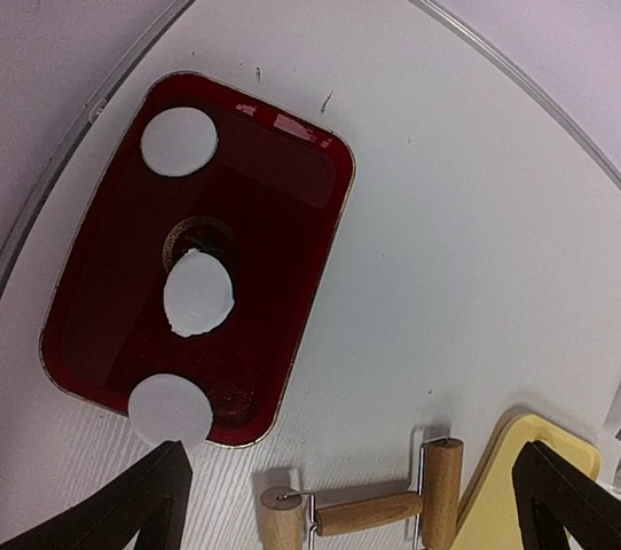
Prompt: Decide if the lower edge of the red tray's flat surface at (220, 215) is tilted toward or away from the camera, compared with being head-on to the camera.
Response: Toward the camera.

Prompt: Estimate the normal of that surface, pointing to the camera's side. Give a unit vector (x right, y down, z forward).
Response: x=0.29, y=-0.10, z=-0.95

